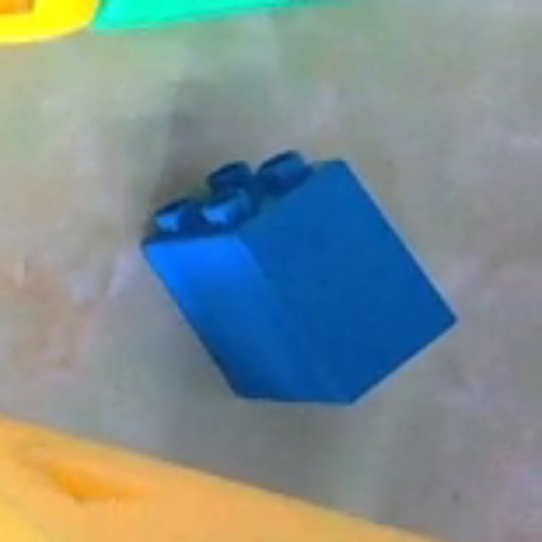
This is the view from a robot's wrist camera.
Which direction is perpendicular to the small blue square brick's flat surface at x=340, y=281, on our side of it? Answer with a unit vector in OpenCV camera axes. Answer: x=0.61, y=-0.10, z=-0.78
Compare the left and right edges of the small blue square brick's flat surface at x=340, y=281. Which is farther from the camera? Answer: the right edge
